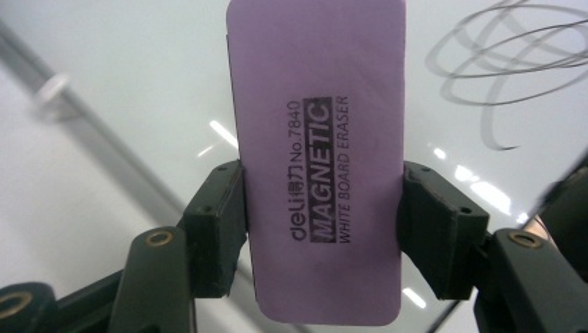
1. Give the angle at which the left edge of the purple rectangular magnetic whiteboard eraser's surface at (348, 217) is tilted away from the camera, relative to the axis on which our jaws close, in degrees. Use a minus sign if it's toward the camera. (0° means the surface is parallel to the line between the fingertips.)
6
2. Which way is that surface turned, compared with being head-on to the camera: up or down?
down
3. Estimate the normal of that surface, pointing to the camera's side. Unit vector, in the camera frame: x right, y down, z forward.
x=-0.11, y=0.21, z=-0.97
